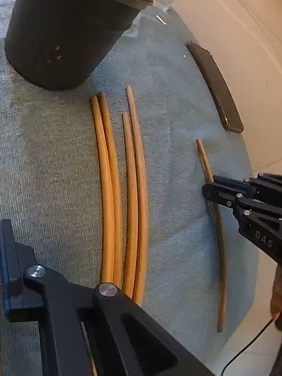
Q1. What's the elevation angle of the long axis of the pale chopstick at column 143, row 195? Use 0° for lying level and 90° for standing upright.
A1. 2°.

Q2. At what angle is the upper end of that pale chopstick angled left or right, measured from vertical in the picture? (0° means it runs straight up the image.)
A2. Left by 2°.

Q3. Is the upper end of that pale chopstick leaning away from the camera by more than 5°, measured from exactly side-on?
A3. Yes.

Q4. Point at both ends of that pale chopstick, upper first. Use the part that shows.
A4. column 126, row 85 and column 136, row 305

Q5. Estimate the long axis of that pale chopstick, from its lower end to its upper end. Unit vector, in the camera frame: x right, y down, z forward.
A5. [-0.07, -0.97, 0.25]

